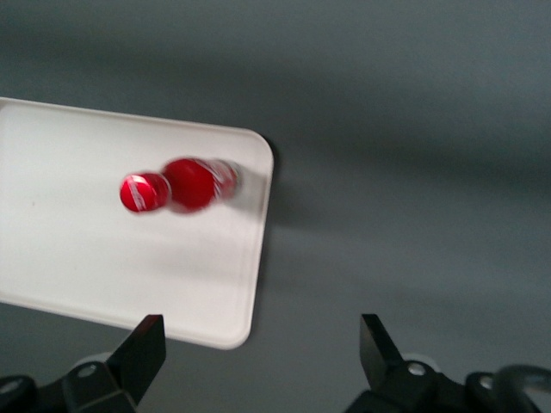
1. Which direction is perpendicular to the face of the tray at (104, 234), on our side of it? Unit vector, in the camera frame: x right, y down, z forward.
x=-0.12, y=0.10, z=-0.99
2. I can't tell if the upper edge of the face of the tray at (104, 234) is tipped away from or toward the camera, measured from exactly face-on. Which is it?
Toward the camera.
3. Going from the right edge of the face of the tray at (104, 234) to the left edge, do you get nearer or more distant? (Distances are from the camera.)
More distant.
